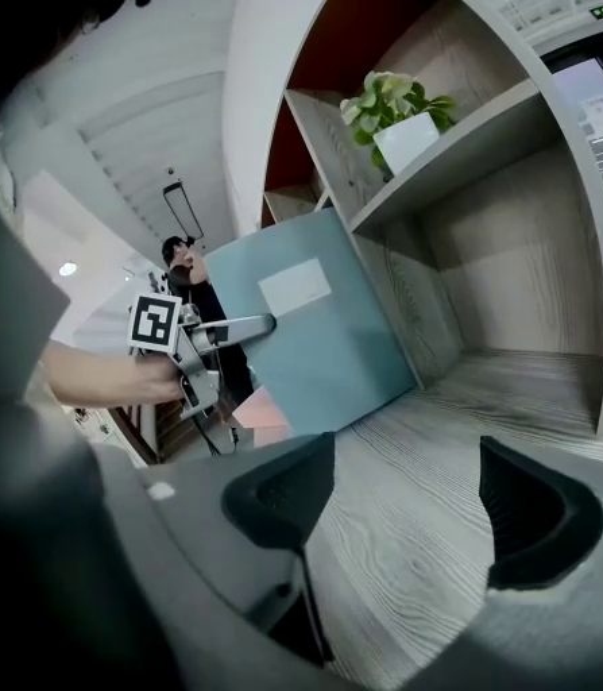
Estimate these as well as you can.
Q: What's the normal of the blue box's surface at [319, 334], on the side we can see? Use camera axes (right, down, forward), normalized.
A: (-0.11, 0.16, -0.98)
